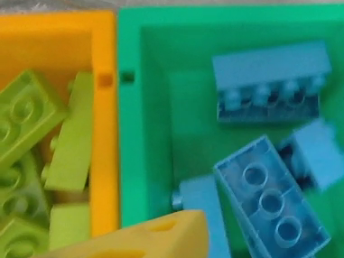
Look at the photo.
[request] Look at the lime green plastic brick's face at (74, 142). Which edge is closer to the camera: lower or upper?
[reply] the lower edge
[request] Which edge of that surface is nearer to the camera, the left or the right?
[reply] the right edge
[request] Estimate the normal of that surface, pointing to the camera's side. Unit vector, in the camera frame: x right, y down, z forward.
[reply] (-0.19, -0.17, -0.97)
